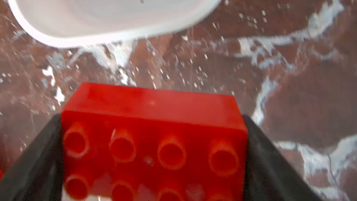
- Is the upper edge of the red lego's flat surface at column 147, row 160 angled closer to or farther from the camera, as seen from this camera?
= closer
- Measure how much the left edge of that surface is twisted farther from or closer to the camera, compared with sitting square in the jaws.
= farther by 7°
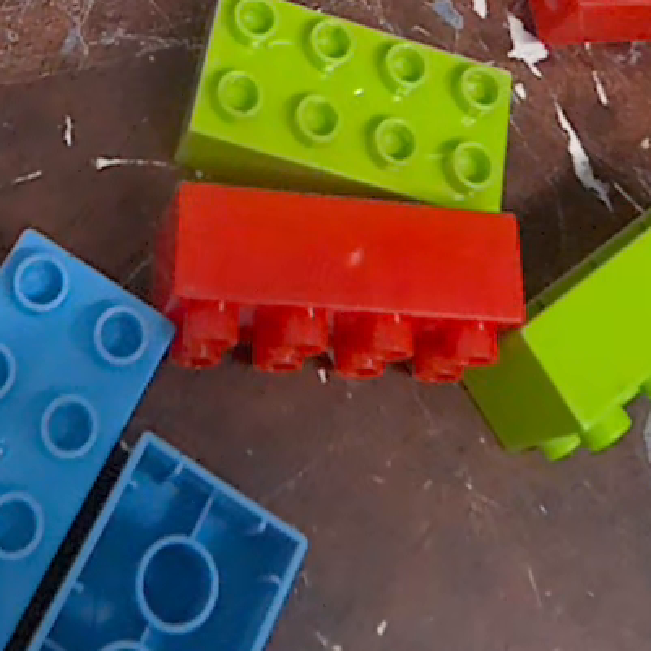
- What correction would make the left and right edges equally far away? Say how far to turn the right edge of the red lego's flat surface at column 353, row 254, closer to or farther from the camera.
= turn it closer to the camera by 19°
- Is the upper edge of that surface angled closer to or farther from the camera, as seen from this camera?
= farther
